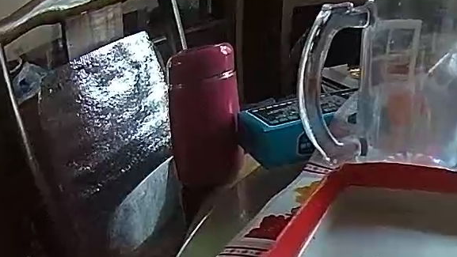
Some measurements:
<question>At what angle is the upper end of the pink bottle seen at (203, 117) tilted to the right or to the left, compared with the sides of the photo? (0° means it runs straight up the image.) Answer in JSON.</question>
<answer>{"direction": "left", "degrees": 2}</answer>
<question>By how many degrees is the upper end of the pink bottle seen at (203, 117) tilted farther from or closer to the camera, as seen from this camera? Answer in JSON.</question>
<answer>{"direction": "closer", "degrees": 5}</answer>
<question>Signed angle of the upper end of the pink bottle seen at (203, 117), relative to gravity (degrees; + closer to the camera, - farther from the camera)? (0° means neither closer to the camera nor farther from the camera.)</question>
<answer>-10</answer>
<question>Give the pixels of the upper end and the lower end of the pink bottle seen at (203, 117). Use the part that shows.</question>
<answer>(203, 46) and (207, 187)</answer>
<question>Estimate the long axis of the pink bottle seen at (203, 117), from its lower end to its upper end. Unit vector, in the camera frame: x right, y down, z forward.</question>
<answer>x=-0.10, y=-0.99, z=-0.12</answer>
